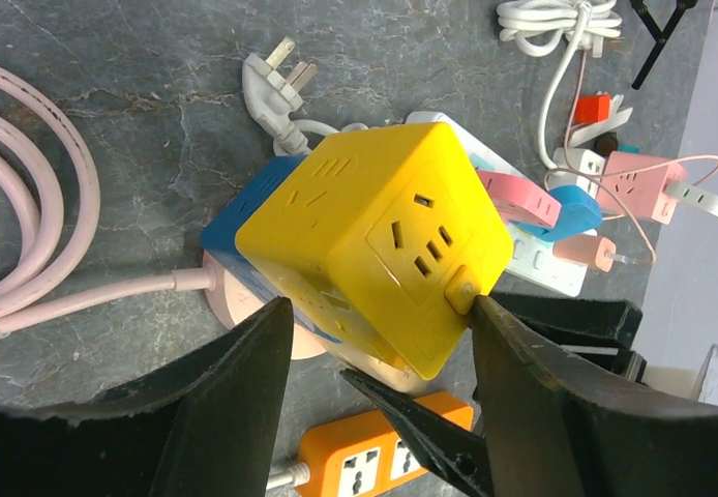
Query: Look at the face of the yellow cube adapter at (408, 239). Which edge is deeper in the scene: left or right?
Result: The right edge.
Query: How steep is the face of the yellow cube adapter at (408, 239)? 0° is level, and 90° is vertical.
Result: 10 deg.
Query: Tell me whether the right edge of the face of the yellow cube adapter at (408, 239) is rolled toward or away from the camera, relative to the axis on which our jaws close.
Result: Away from the camera.
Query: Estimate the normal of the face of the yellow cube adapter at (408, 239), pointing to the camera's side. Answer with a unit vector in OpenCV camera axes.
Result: x=0.54, y=0.09, z=-0.84
